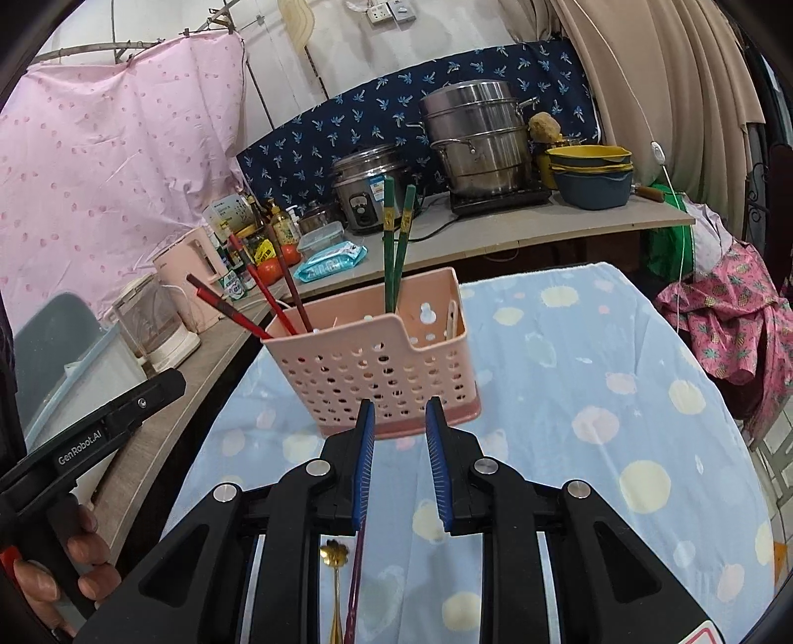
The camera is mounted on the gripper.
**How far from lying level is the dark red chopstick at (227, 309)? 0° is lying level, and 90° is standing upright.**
69°

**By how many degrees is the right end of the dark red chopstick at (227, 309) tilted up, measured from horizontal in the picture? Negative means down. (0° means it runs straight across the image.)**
-37

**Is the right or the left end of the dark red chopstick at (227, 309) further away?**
right

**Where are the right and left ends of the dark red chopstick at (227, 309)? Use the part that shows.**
(270, 341) and (185, 277)

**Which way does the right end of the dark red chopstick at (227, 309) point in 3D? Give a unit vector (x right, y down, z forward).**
(0.56, 0.55, 0.62)

